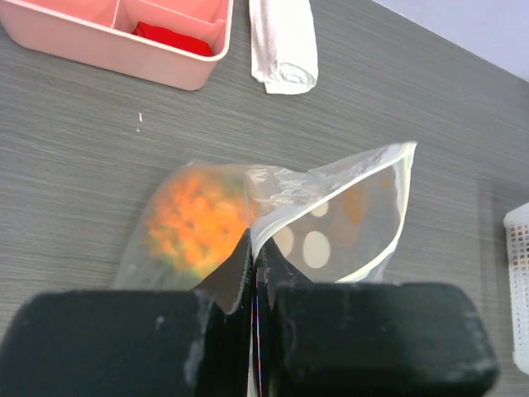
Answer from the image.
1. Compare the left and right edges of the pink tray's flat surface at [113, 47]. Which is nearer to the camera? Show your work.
Normal (right, down, forward): x=-0.10, y=0.98, z=-0.18
Result: the right edge
